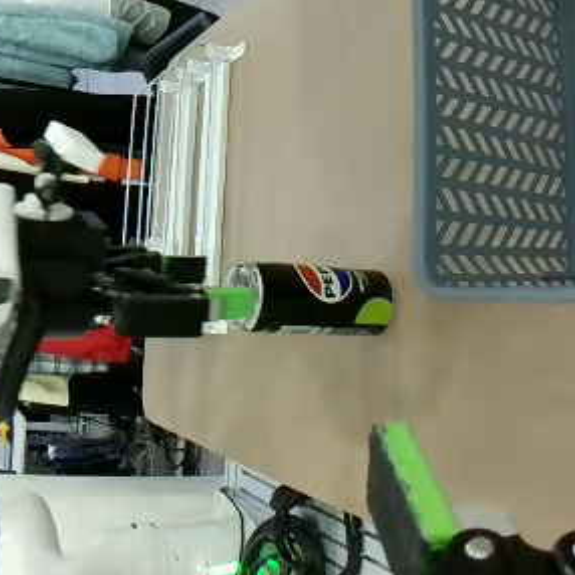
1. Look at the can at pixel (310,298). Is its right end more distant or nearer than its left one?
More distant.
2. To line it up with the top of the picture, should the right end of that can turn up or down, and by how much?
Turn it up by 7°.
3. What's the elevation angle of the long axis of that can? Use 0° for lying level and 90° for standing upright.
86°.
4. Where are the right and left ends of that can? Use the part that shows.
(394,307) and (226,288)
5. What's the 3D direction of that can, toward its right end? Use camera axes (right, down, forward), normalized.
[0.83, 0.11, 0.55]
